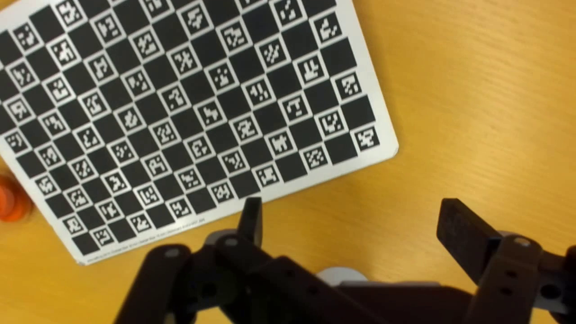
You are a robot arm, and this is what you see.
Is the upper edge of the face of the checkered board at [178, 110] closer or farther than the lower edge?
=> closer
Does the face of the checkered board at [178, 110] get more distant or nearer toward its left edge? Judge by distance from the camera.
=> more distant
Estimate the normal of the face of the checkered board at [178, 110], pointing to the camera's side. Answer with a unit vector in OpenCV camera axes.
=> [-0.10, 0.33, -0.94]
